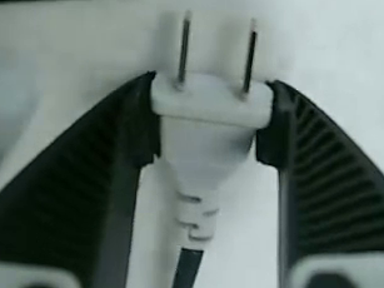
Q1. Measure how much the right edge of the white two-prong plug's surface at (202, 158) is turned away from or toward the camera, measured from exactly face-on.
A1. 2 degrees toward the camera

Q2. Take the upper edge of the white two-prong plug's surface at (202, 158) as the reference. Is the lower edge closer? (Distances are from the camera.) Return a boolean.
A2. false

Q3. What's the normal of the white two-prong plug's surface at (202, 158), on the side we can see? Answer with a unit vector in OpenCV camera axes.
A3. x=-0.04, y=0.69, z=-0.72

